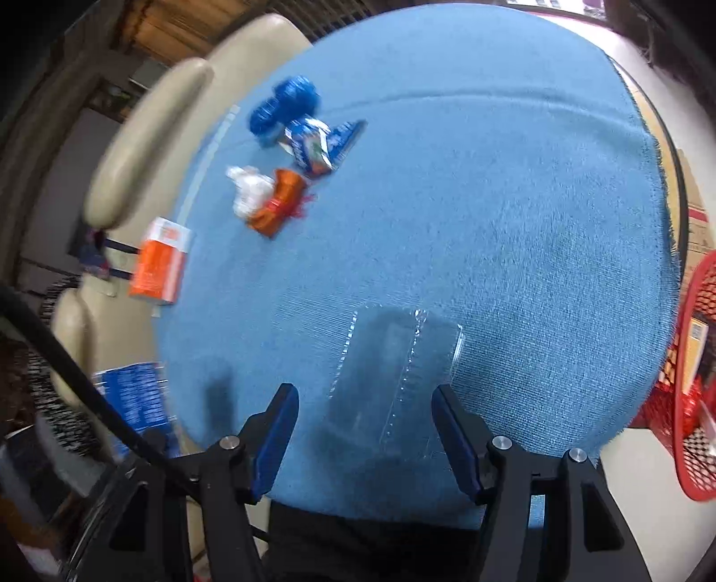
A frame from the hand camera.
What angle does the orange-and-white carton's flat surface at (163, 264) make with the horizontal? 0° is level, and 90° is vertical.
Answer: 89 degrees
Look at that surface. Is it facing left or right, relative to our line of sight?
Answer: right
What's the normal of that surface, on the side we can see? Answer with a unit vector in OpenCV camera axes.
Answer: [0.86, -0.05, -0.51]
